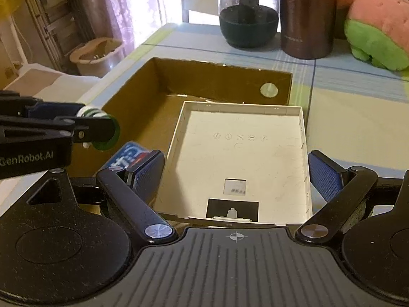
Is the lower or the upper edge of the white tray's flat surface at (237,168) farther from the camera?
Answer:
upper
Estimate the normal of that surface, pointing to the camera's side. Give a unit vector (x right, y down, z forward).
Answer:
(-0.08, -0.57, -0.81)
